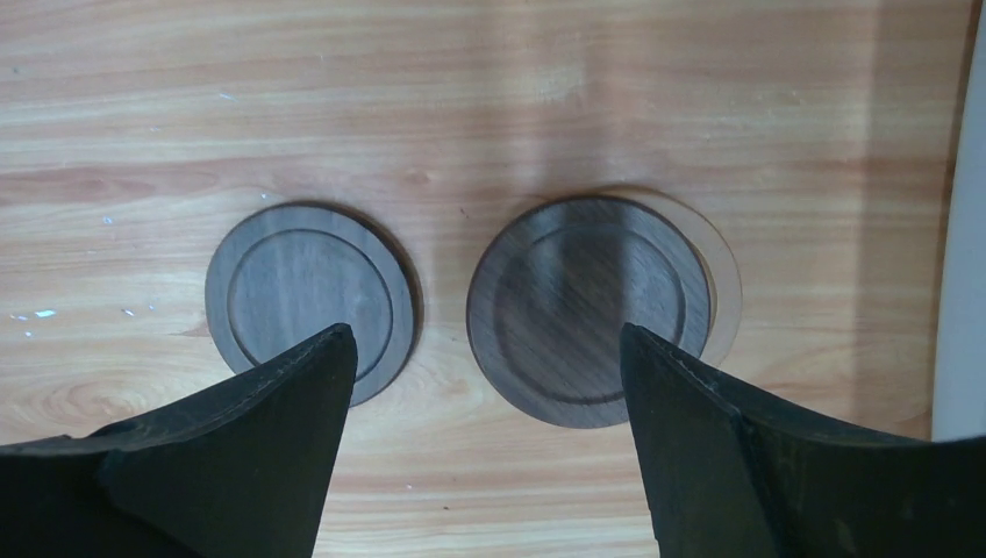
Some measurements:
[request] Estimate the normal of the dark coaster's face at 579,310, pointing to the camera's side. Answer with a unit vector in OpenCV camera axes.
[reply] x=-0.02, y=0.17, z=-0.98
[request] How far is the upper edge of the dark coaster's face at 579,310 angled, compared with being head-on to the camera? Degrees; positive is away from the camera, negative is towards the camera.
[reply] -14
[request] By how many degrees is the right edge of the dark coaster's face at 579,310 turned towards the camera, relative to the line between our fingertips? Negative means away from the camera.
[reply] 1
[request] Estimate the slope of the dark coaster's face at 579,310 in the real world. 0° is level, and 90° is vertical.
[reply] 3 deg
